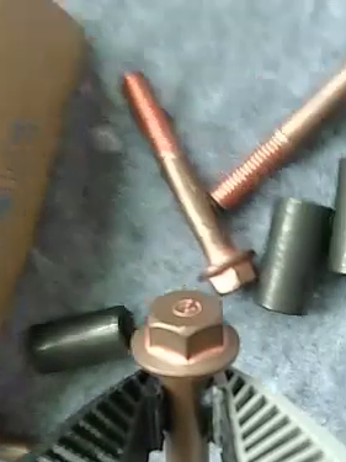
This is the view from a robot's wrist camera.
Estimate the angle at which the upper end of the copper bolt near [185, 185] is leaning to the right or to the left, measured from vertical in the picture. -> 28° left
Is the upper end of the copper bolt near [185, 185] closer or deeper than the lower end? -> Deeper
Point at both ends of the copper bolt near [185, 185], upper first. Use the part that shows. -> [126, 73] and [238, 288]
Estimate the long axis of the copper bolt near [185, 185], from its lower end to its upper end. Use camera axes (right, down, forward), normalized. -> x=-0.46, y=-0.88, z=0.15
